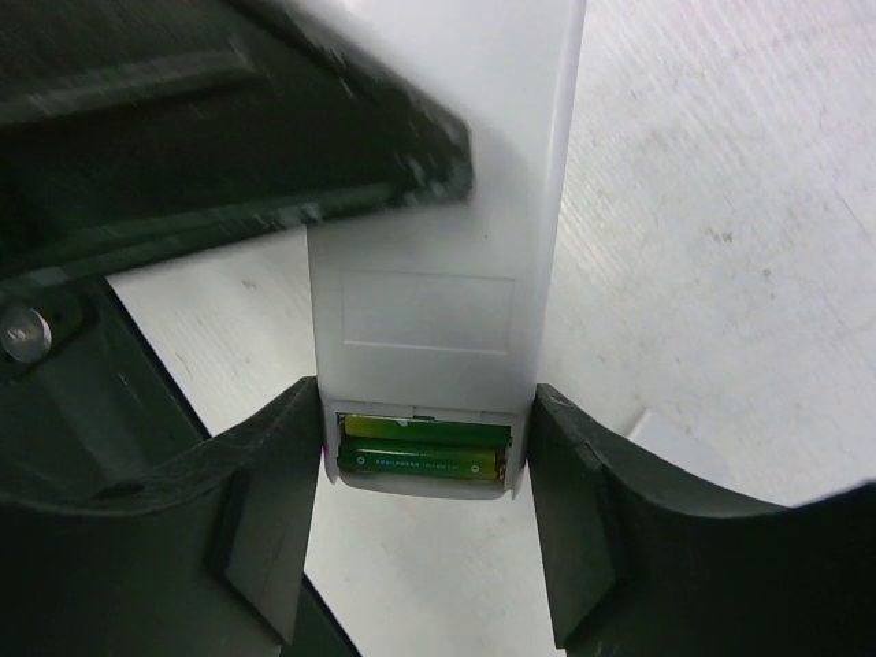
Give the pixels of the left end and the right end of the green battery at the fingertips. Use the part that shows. column 339, row 451 and column 504, row 468
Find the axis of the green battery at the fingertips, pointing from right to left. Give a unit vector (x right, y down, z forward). x=-1.00, y=-0.09, z=0.03
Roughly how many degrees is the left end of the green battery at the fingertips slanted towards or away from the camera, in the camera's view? 2° away from the camera
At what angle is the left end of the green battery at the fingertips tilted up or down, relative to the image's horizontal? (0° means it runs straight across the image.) 6° up
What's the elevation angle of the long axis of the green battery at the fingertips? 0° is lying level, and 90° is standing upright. 6°
